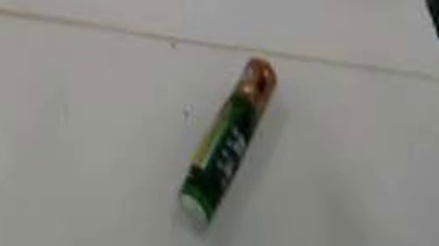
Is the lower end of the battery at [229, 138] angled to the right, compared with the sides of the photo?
No.
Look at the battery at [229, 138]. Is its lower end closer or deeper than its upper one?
Closer.
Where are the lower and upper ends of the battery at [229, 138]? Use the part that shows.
[189, 213] and [268, 64]
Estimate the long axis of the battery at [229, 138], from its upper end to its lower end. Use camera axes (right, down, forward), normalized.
x=-0.51, y=0.68, z=-0.52
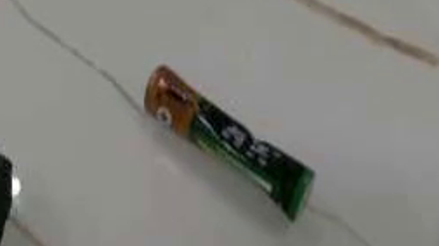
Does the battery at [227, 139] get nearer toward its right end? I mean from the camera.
Yes.
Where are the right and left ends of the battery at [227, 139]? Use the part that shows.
[309, 193] and [145, 84]
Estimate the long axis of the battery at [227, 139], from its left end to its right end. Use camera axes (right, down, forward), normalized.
x=0.84, y=0.41, z=-0.36
